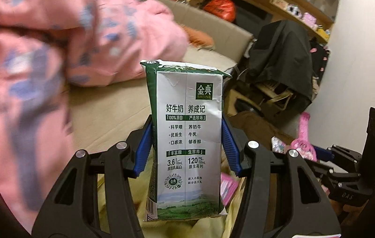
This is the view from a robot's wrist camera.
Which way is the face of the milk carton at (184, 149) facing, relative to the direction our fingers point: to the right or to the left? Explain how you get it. Normal (right, down, forward): (0.25, 0.00, -0.97)
Fingers: (-0.02, -0.49, 0.87)
Result: Right
